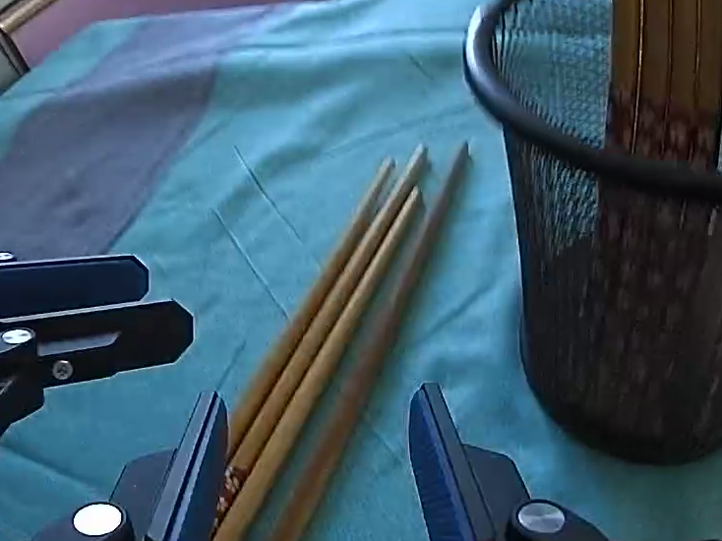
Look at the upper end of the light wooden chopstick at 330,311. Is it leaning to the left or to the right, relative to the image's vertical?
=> right
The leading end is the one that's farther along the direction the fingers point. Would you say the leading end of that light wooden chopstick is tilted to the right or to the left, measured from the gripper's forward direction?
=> right
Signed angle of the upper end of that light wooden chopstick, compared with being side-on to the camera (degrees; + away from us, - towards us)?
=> 31
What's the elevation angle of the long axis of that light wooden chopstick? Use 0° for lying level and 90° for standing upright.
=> 2 degrees
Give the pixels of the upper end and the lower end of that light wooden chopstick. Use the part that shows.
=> 425,146 and 232,474
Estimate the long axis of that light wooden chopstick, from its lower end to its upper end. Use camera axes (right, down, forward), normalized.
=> x=0.42, y=-0.73, z=0.54
